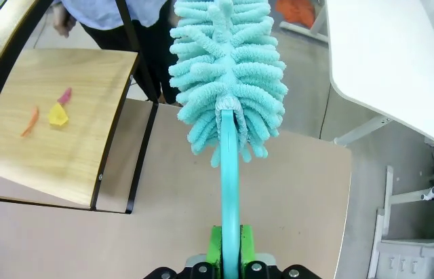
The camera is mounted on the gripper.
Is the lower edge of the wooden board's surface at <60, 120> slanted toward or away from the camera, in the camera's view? toward
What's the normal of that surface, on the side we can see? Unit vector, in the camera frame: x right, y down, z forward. [0.07, -0.30, -0.95]
